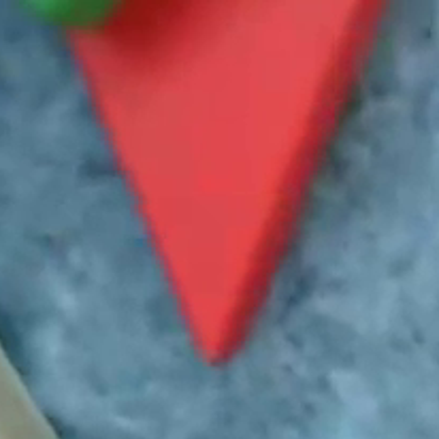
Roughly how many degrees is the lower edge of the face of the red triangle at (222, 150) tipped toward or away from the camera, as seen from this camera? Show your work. Normal (right, down, forward): (-0.34, 0.12, -0.93)
Result: away by 4°
